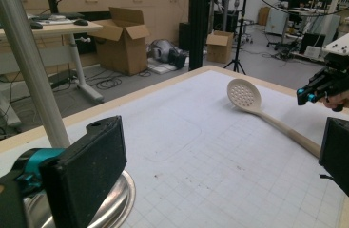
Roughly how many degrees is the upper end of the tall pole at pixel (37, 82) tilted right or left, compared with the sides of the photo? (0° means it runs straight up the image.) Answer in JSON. {"direction": "left", "degrees": 20}
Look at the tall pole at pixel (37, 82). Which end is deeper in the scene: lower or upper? The lower end
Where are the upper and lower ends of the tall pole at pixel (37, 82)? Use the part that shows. (6, 0) and (61, 148)
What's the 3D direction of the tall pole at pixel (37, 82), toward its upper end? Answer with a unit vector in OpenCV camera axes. x=0.00, y=-0.86, z=-0.51
